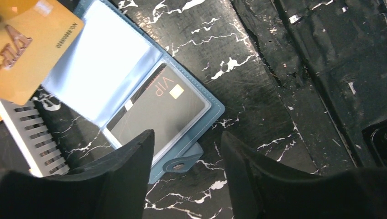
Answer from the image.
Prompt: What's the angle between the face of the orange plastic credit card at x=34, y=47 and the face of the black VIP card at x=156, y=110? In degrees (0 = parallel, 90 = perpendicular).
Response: 55 degrees

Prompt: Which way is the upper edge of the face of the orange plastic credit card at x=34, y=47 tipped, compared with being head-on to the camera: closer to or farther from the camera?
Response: closer to the camera

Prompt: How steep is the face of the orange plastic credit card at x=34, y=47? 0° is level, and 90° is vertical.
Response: 50 degrees

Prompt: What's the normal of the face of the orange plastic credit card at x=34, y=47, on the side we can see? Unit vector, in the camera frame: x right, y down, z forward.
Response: (0.64, 0.38, -0.67)

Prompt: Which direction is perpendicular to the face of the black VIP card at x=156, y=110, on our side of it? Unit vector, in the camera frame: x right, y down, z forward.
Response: (-0.18, 0.10, -0.98)

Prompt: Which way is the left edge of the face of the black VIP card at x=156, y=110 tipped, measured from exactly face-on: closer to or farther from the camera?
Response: farther from the camera

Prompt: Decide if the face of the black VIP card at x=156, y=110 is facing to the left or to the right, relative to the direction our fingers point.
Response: to the left

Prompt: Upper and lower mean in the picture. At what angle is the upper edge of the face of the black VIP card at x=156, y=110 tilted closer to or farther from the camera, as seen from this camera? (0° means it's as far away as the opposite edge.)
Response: closer to the camera by 7 degrees

